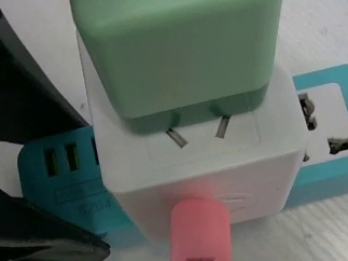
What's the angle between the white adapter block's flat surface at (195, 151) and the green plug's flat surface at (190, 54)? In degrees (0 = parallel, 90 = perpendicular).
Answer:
80°
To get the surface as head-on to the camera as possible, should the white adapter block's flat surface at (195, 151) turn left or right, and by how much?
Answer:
Turn it 3° right
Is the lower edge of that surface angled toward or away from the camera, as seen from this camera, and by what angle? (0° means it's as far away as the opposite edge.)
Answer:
20° toward
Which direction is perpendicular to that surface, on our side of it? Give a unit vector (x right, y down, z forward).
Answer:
x=-0.10, y=-0.38, z=-0.92
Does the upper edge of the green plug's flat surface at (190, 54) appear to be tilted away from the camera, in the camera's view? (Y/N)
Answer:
N
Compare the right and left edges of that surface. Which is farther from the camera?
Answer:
Right
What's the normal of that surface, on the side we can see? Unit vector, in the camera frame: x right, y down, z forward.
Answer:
x=0.18, y=0.82, z=-0.55
